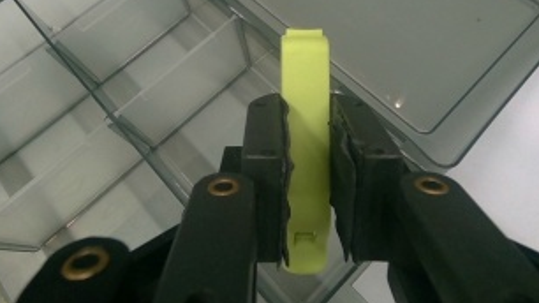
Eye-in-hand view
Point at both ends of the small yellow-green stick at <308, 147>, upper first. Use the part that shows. <303, 30> and <312, 274>
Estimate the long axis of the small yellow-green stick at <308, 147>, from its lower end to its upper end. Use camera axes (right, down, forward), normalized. (-0.04, -0.98, -0.18)
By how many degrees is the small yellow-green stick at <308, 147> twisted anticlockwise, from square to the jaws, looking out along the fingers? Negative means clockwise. 3
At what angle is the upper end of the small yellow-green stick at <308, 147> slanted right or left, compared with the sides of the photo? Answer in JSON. {"direction": "left", "degrees": 2}
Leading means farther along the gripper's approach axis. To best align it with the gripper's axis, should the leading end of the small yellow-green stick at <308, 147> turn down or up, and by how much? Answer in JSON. {"turn": "down", "degrees": 75}
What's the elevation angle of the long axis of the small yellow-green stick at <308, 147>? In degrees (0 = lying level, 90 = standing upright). 27 degrees
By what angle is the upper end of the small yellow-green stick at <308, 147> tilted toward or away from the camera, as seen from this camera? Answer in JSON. {"direction": "toward", "degrees": 11}
